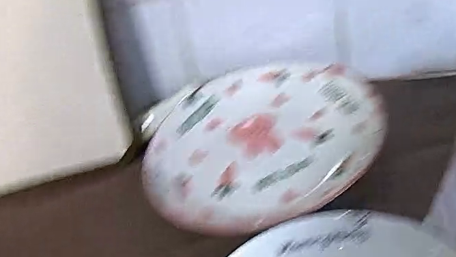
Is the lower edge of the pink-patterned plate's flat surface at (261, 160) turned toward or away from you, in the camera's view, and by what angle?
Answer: Toward by 48 degrees
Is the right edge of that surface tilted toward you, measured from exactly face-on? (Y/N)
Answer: Y
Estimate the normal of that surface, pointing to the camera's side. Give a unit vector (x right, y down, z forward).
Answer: x=-0.25, y=-0.77, z=-0.59
